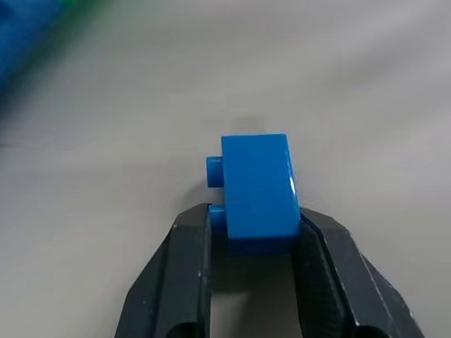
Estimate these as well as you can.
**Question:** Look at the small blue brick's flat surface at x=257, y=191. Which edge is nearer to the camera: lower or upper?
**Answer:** Lower.

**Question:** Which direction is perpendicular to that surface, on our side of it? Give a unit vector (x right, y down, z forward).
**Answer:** x=-0.03, y=-0.48, z=-0.88

